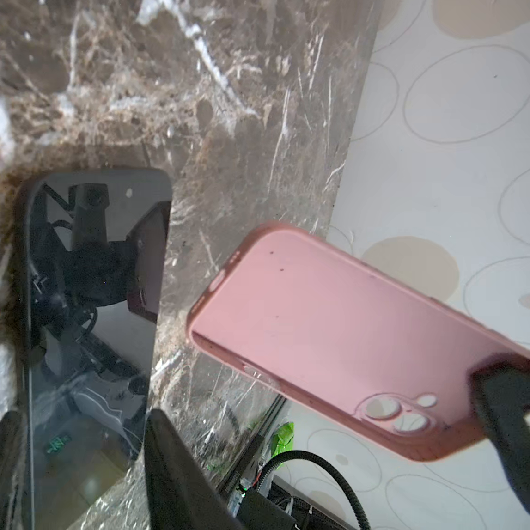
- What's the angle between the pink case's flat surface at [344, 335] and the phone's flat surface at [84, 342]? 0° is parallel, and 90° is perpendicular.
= 54 deg.
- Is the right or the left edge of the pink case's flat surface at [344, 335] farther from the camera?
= Right.
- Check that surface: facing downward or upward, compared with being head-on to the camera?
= Down.
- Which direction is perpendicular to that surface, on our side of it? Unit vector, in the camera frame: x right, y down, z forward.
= (0.26, 0.47, -0.84)
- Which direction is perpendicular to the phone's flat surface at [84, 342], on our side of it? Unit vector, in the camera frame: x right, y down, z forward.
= (0.93, 0.26, -0.27)
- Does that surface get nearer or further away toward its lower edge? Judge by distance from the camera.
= Further away.
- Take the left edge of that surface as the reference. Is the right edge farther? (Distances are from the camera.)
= Yes.
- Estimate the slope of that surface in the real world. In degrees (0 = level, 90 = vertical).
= 1 deg.
